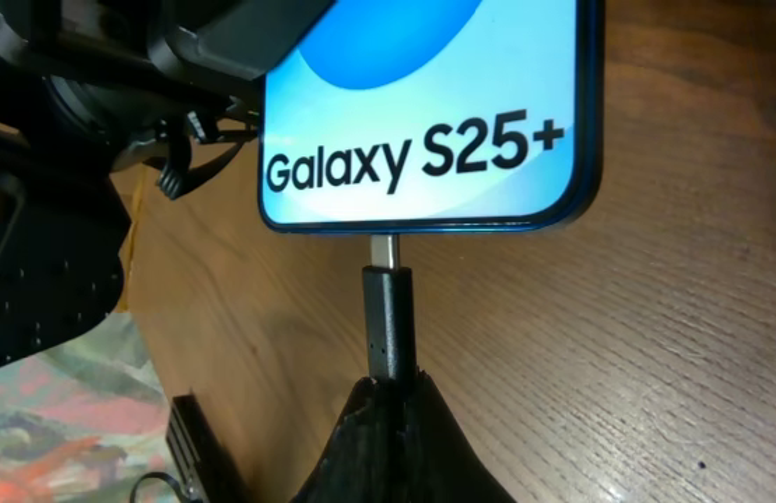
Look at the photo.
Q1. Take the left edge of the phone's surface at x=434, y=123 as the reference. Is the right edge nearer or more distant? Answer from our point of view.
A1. nearer

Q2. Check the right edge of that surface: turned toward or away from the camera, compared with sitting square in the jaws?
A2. toward the camera

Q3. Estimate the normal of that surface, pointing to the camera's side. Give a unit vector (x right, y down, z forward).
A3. (-0.66, -0.03, -0.75)

